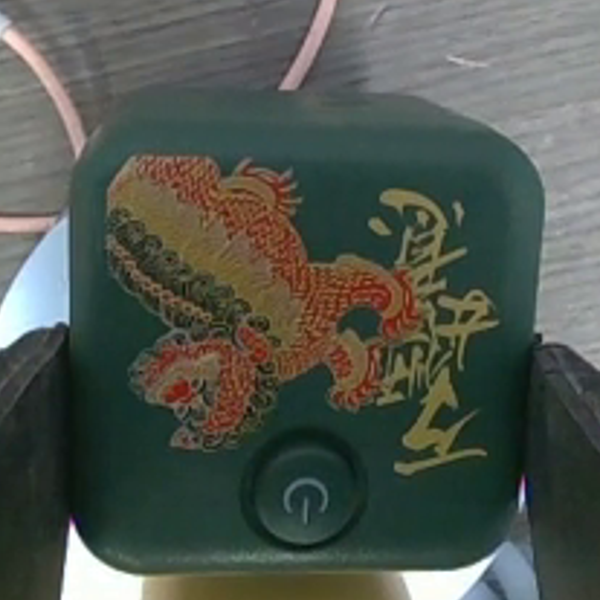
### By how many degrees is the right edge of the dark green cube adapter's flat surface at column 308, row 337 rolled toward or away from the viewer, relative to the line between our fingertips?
Away from the viewer by 5°.

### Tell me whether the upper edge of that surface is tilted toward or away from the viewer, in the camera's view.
Toward the viewer.

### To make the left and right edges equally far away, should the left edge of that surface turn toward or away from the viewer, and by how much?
Turn it away from the viewer by 5°.

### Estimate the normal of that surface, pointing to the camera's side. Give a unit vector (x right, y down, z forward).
(0.07, 0.24, -0.97)

